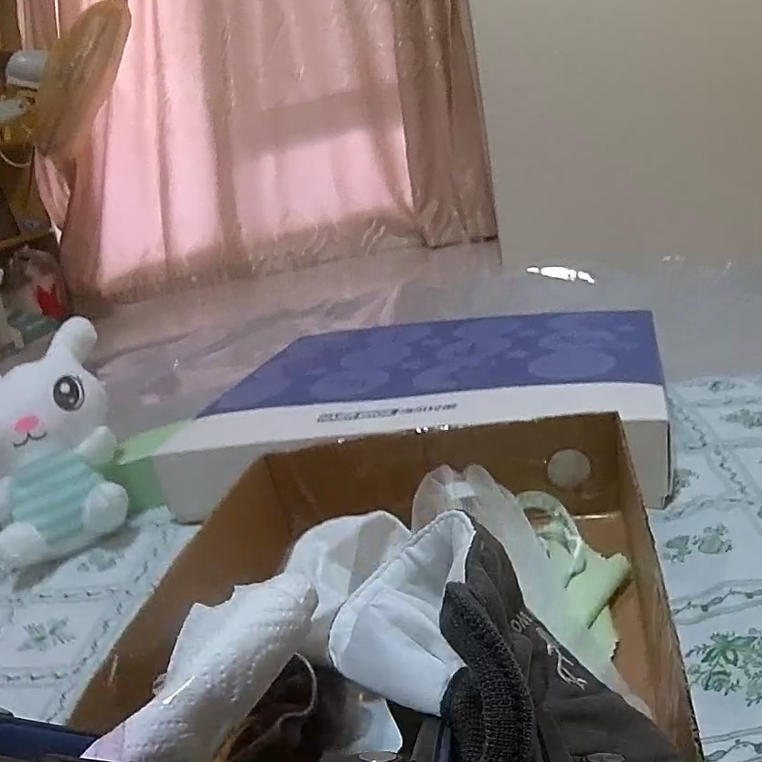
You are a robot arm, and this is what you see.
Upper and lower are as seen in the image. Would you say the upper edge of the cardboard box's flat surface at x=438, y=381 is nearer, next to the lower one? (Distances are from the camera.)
no
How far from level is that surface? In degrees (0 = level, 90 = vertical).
0 deg
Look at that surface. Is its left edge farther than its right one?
yes
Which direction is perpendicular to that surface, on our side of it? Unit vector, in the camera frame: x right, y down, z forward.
[-0.20, -0.94, -0.29]
